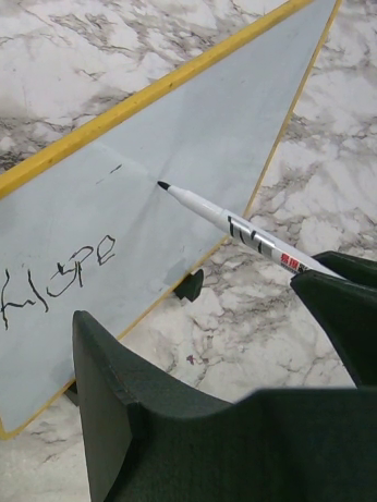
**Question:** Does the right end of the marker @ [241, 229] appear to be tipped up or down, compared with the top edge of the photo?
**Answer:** Down

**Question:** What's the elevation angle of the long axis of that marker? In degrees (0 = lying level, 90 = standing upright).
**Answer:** 32 degrees

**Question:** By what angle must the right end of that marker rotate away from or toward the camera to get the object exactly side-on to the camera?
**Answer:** Turn it 7 degrees away from the camera

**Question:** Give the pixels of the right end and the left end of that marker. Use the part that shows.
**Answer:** [337, 284] and [158, 182]

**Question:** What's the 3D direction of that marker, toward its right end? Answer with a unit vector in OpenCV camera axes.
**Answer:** (0.82, 0.54, -0.17)

